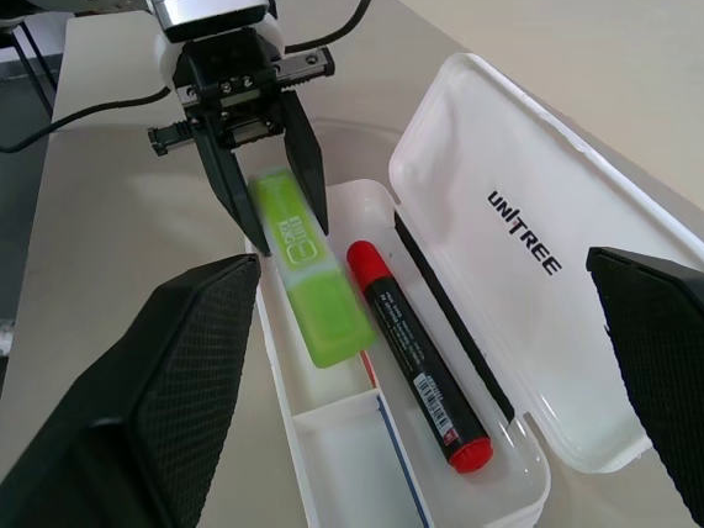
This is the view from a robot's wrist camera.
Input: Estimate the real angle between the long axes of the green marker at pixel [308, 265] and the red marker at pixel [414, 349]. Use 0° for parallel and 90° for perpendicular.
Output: 12 degrees
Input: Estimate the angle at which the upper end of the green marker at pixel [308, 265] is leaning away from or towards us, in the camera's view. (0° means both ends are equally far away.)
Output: away by 32 degrees
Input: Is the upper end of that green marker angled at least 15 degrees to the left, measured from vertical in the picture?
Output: yes
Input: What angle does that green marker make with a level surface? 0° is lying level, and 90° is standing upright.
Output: 12 degrees
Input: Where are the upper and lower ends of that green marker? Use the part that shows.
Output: [268, 173] and [348, 358]
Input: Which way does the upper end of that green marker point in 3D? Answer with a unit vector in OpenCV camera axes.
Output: [-0.39, -0.79, 0.48]
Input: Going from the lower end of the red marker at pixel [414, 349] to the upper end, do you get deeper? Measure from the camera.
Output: yes
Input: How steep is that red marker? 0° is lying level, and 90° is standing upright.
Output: 0 degrees
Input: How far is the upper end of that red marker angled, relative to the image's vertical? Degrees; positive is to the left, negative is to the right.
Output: 28
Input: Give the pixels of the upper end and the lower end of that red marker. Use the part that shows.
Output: [356, 242] and [478, 469]
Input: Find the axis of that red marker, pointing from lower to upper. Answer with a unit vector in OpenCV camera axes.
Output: [-0.34, -0.67, 0.66]
